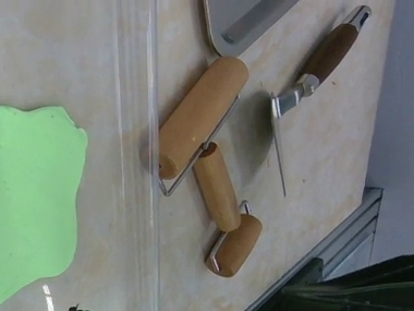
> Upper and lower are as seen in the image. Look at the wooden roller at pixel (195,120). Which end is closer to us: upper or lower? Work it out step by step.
Ends: upper (235,57); lower (159,176)
Axis, lower to upper (right, down, forward): x=0.39, y=-0.70, z=0.59
Result: Lower
